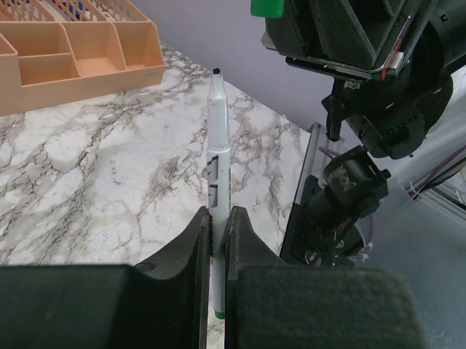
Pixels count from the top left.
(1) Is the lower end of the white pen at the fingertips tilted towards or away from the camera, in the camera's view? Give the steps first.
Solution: Ends: lower (218, 318); upper (219, 68)
Axis, upper to lower (right, down, forward): x=-0.02, y=0.95, z=0.30
Result: away from the camera
